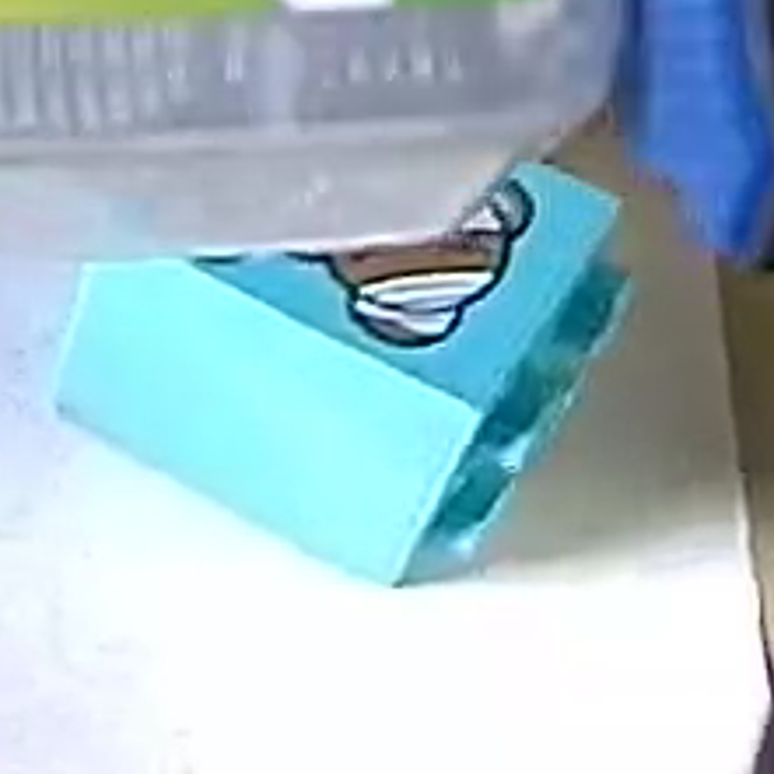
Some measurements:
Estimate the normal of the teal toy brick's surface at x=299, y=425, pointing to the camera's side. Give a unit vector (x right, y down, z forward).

x=-0.43, y=0.64, z=-0.64

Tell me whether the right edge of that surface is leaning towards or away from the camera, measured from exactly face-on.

Towards the camera

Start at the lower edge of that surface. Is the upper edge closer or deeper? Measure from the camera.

Closer

